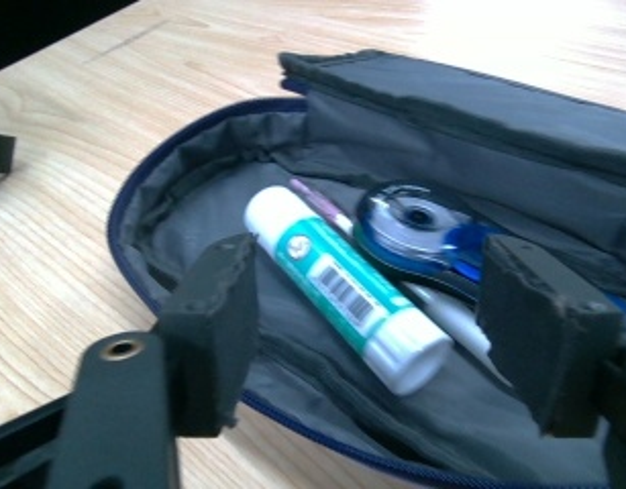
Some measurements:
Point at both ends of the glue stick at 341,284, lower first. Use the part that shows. 431,375 and 255,196
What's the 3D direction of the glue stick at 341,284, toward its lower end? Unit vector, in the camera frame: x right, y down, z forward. x=0.57, y=0.57, z=-0.59
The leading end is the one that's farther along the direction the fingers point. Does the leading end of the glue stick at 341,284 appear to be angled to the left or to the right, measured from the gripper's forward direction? to the left
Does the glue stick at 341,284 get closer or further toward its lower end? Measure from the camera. closer
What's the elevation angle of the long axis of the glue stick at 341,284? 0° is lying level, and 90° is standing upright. 1 degree
